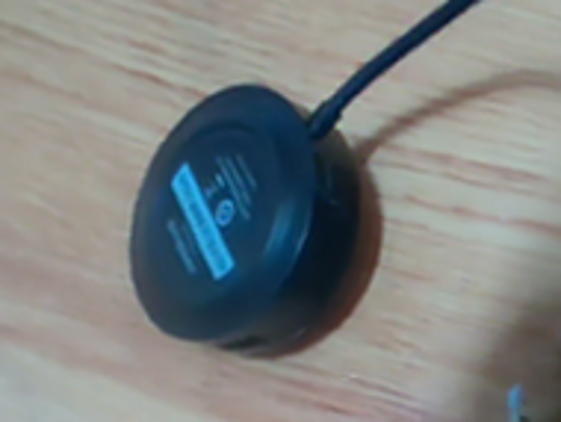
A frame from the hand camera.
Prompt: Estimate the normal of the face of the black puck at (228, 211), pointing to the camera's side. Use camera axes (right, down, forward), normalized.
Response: x=-0.64, y=-0.32, z=-0.70

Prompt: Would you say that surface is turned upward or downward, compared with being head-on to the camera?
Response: Upward.

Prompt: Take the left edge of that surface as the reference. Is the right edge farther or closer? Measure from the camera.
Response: Closer.

